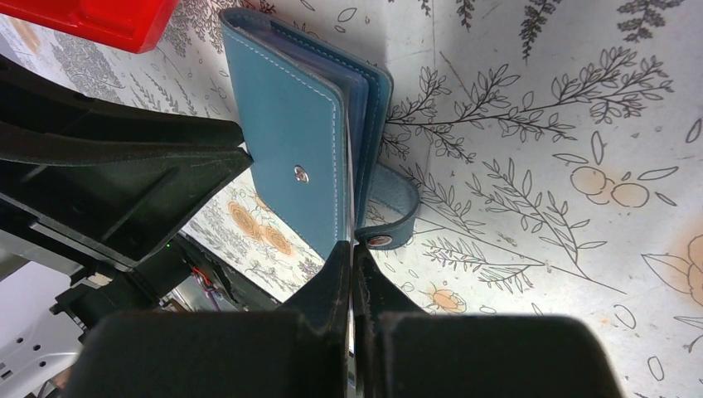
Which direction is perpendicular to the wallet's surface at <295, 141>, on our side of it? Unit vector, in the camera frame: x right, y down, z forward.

(-0.72, 0.49, -0.50)

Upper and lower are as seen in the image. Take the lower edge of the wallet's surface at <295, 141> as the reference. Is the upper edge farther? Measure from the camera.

No.

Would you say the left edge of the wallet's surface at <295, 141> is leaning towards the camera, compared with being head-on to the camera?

No.

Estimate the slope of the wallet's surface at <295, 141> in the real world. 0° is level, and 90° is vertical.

8 degrees.

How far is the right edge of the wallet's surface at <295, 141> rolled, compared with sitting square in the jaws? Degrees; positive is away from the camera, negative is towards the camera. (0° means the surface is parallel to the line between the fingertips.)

-45

